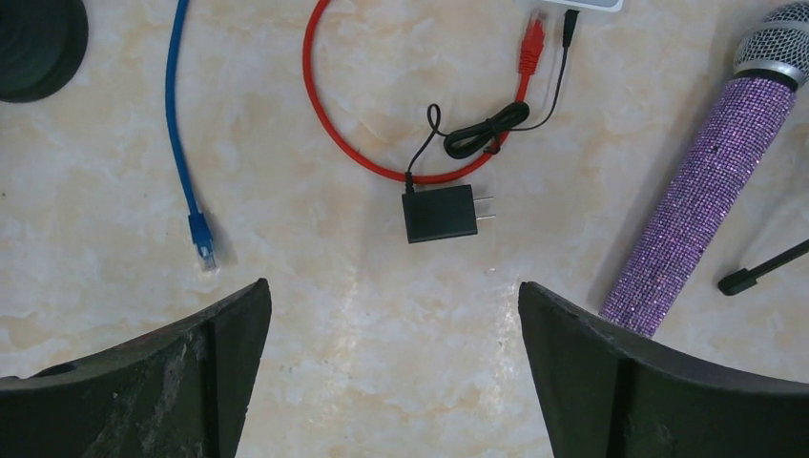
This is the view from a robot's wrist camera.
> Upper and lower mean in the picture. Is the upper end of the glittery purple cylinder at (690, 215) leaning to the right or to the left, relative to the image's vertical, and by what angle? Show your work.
Ends: upper (768, 80); lower (625, 329)
Result: 30° right
